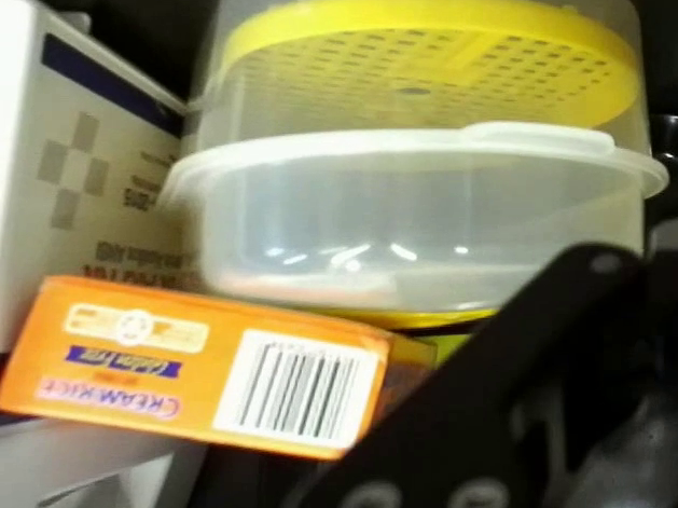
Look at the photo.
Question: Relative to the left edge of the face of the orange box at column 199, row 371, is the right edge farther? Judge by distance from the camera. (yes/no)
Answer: no

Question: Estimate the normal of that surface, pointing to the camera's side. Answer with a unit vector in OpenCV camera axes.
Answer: [-0.19, -0.13, -0.97]

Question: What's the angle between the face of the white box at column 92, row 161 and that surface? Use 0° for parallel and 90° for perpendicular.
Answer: 89 degrees

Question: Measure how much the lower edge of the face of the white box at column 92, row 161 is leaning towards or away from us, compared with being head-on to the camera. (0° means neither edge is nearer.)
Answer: towards by 1 degree

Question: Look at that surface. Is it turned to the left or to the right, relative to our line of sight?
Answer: right

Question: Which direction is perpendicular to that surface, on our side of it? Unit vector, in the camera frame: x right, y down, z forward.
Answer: [0.98, -0.01, -0.21]

